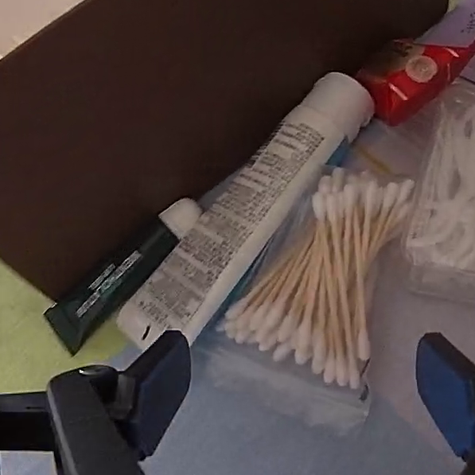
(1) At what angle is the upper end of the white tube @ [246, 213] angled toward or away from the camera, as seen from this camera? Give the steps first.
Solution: Ends: upper [353, 79]; lower [140, 349]
Axis, lower to upper (right, down, forward): x=0.61, y=-0.78, z=0.08
Result: 7° away from the camera
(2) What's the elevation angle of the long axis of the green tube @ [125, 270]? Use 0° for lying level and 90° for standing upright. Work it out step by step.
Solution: Ends: right [195, 203]; left [56, 338]
Axis, left to right (right, down, forward): x=0.73, y=-0.69, z=0.03
Up: x=-0.25, y=-0.46, z=-0.85
Result: 6°
